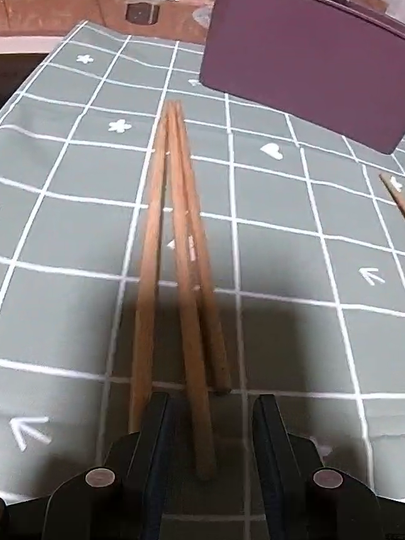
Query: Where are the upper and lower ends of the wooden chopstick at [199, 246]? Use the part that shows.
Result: [176, 100] and [223, 393]
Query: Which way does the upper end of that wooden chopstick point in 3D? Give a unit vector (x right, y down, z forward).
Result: (-0.13, -0.79, 0.60)
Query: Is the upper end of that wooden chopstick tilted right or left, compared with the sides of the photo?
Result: left
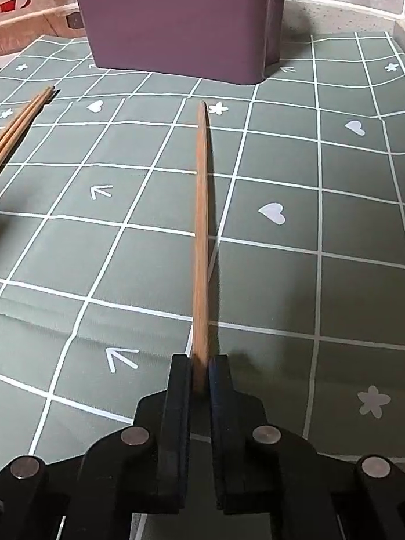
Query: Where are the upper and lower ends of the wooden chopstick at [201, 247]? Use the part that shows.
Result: [202, 101] and [199, 393]
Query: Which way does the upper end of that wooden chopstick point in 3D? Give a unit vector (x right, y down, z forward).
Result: (0.01, -0.80, 0.60)
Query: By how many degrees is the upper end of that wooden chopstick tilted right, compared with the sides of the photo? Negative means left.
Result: 1
